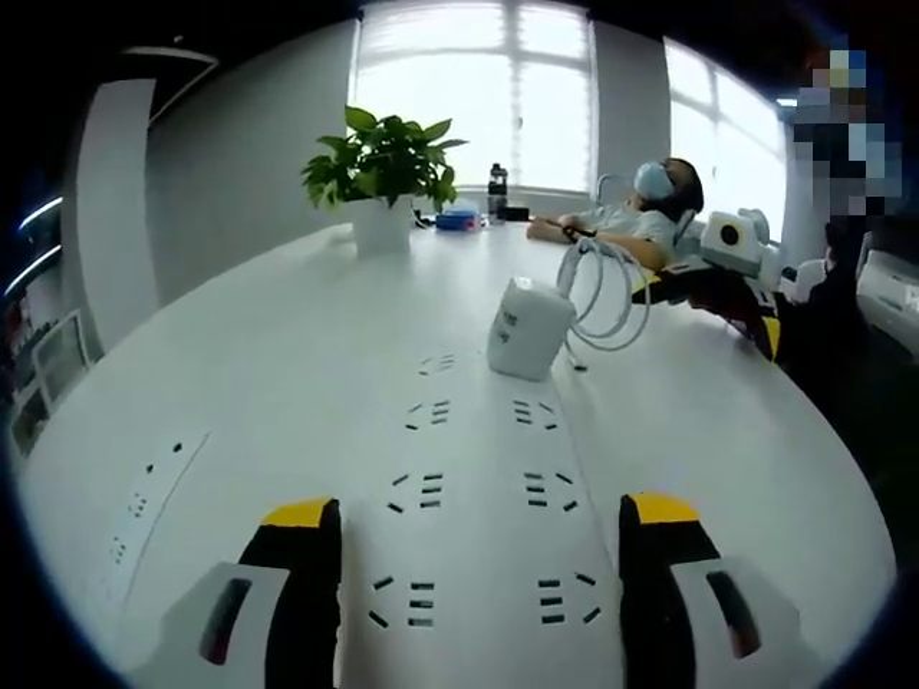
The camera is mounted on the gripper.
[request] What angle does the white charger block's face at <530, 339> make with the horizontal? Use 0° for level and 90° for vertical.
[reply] 86°
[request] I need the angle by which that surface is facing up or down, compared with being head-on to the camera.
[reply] 24° down
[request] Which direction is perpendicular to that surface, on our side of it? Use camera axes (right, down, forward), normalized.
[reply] (-0.08, 0.42, -0.90)
